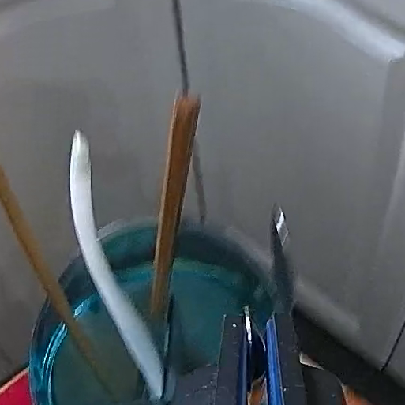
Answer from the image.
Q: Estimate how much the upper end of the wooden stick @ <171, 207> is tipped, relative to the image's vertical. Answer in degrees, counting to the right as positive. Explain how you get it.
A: Ends: upper <189, 95>; lower <155, 321>
Result: 9
